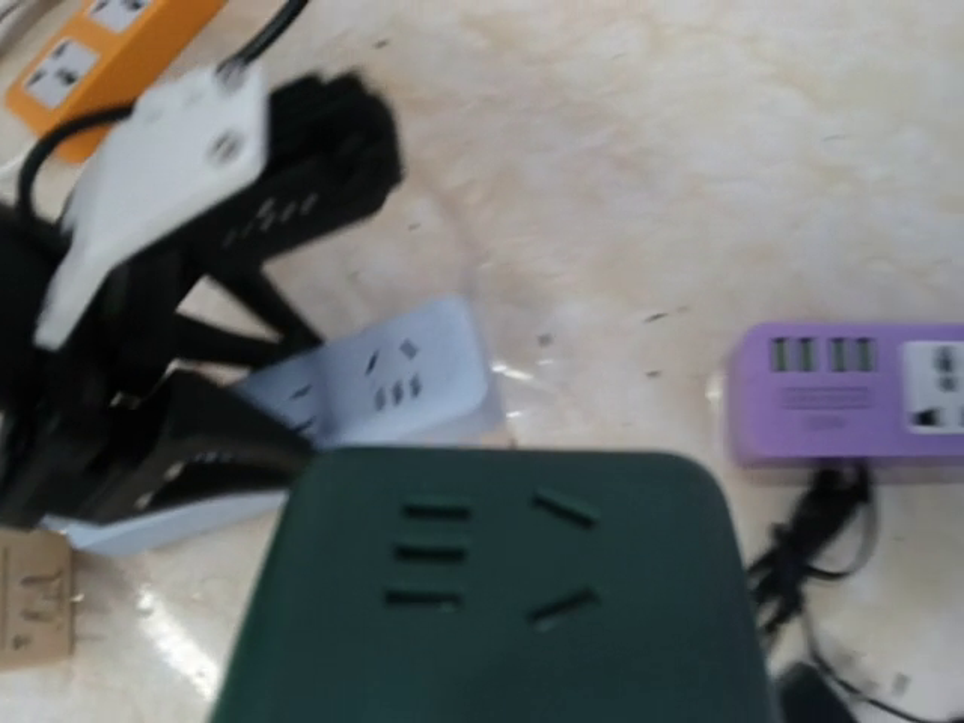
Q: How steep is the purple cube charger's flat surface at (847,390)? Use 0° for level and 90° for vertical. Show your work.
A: Normal (right, down, forward): [-0.13, -0.25, -0.96]
Up: [-0.12, -0.26, -0.96]
Result: 1 degree
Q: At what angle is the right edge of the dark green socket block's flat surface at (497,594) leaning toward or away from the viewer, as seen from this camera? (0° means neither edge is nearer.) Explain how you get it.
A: Normal (right, down, forward): [-0.02, -0.86, -0.51]
Result: 0 degrees
